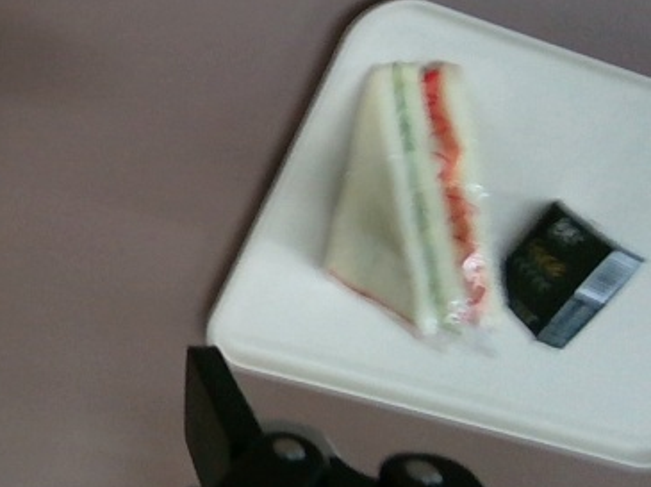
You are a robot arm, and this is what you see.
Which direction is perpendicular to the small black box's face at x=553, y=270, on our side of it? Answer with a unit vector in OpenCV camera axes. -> (-0.76, -0.34, -0.56)
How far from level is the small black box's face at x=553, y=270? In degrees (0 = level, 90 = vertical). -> 88 degrees
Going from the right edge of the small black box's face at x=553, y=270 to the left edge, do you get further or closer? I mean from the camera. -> Further
